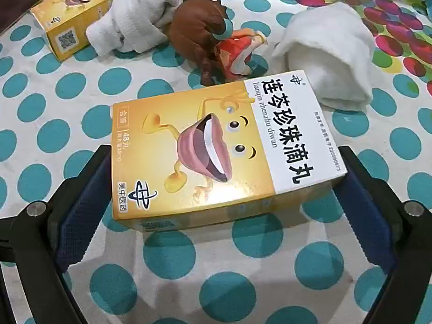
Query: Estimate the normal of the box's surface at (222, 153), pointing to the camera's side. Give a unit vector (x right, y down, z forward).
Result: (-0.08, -0.34, -0.93)
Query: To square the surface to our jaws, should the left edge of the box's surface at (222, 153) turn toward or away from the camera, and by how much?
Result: turn it toward the camera by 4°
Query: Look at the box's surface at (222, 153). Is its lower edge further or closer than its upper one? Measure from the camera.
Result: closer
